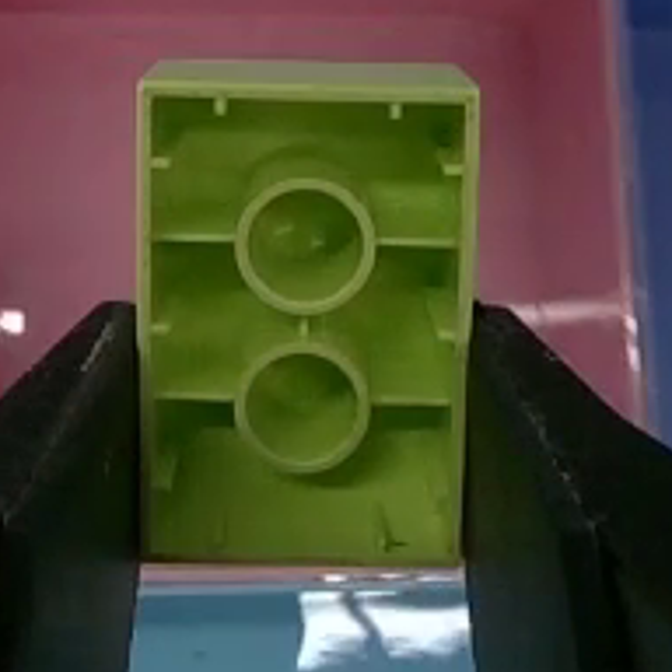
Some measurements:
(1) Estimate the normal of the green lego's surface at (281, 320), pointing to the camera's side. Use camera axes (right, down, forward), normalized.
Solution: x=0.10, y=0.18, z=-0.98
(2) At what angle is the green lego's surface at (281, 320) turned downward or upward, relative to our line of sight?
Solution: Down by 10 degrees
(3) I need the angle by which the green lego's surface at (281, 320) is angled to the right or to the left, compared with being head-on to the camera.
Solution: Right by 4 degrees
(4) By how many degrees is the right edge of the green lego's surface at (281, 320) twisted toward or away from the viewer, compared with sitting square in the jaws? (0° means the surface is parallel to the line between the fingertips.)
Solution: Away by 5 degrees
